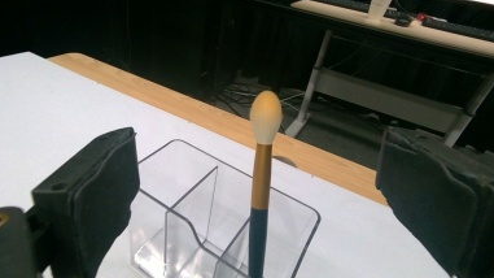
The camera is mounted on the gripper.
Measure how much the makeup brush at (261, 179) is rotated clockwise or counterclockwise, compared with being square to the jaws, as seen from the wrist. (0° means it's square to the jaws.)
Clockwise by 3°

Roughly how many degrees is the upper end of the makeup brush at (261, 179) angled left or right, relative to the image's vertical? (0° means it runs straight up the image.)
Right by 4°

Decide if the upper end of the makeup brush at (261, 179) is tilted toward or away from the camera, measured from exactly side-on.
Toward

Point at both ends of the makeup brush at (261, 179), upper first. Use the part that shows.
(268, 91) and (254, 277)

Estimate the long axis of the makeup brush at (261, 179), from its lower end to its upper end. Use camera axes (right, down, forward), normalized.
[0.06, -0.99, -0.16]

